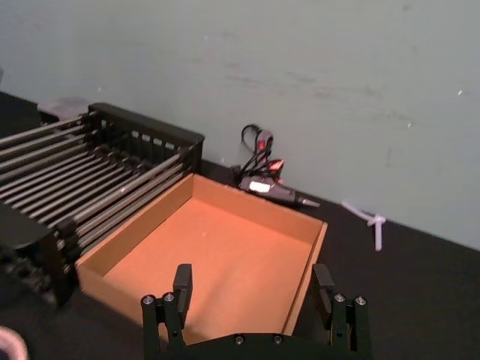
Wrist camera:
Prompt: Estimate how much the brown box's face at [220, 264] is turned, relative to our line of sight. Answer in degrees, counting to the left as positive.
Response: -7

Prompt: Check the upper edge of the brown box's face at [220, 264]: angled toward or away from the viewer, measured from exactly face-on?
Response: Away

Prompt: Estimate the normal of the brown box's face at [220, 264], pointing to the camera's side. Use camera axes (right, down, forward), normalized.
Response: (0.13, -0.85, -0.52)

